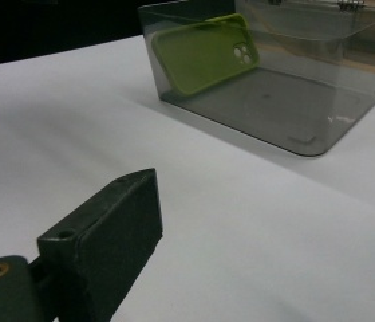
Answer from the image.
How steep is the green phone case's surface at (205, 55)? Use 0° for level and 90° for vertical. 89°
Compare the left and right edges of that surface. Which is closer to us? the right edge
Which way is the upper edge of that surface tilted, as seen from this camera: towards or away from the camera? towards
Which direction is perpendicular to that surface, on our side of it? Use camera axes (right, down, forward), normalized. (-0.75, 0.49, -0.45)
